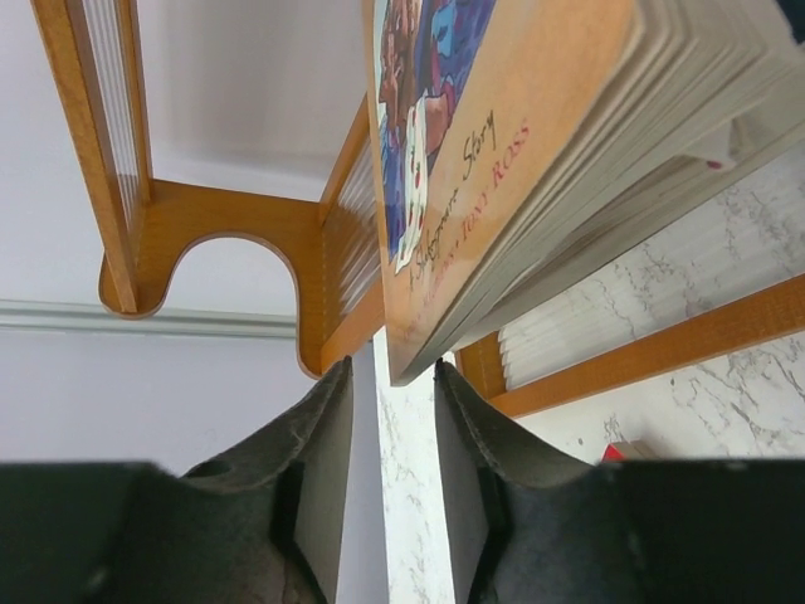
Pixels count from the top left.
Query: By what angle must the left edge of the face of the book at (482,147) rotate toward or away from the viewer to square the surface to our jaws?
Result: Turn it toward the viewer by 74 deg.
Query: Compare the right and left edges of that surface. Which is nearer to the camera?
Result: The right edge.
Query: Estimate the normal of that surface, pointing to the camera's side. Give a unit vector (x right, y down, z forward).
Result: (-0.96, -0.01, -0.28)
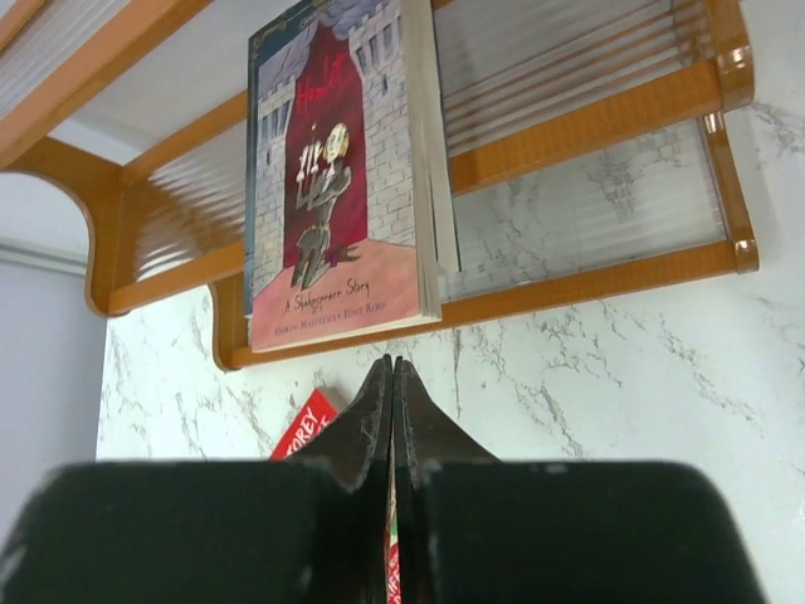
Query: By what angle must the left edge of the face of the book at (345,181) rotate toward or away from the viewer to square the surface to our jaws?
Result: Turn it toward the viewer by 41 deg.
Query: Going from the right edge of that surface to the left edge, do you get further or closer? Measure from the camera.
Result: Further.
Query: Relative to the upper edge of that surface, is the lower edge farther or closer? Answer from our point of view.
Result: Closer.
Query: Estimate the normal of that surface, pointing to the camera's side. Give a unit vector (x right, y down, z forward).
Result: (-0.65, -0.15, -0.75)
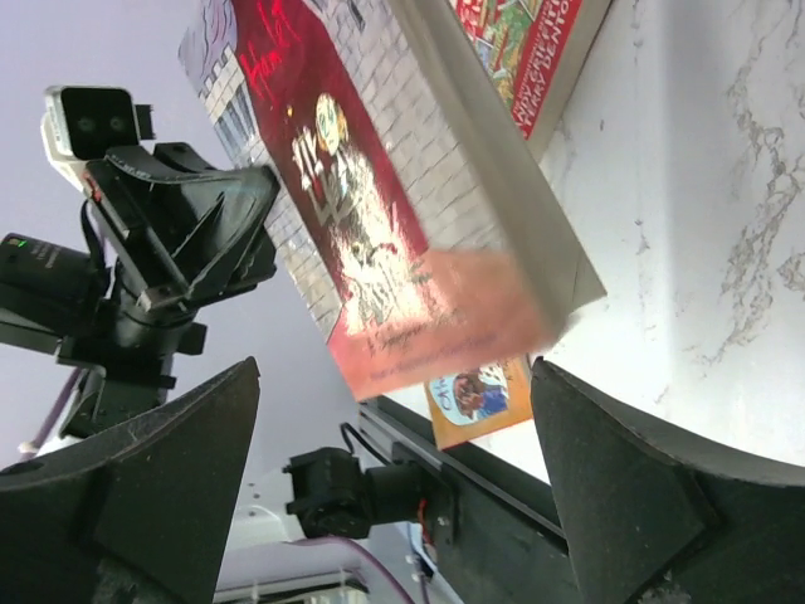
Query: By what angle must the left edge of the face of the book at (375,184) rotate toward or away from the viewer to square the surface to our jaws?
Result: Turn it toward the viewer by 42 deg.
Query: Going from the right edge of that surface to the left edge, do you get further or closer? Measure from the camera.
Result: Further.
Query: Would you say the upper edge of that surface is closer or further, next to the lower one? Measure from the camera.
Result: Closer.
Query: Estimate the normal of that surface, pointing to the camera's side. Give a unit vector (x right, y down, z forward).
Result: (-0.66, 0.31, -0.69)
